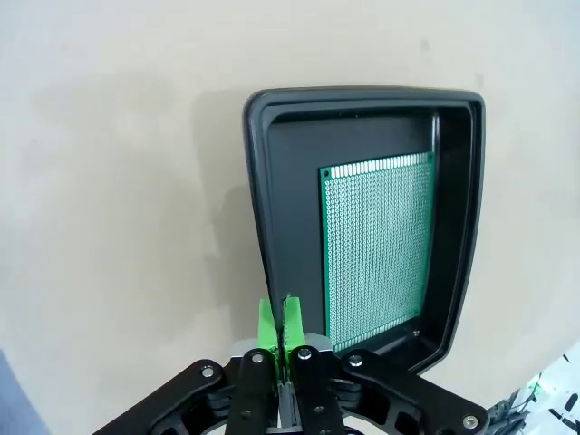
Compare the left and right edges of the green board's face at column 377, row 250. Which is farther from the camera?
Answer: the right edge
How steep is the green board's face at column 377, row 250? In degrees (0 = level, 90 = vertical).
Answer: 6°
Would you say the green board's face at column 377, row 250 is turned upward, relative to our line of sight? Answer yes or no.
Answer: no
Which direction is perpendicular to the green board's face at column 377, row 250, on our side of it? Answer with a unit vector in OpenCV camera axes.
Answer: x=0.37, y=0.29, z=-0.88
